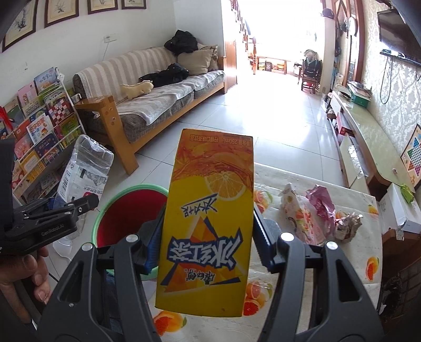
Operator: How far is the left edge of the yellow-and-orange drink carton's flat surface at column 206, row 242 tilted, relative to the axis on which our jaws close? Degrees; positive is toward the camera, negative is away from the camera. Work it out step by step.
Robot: Normal (right, down, forward): (0.02, -0.45, -0.89)
Line between the fingertips: (1.00, 0.00, 0.01)
Result: 0
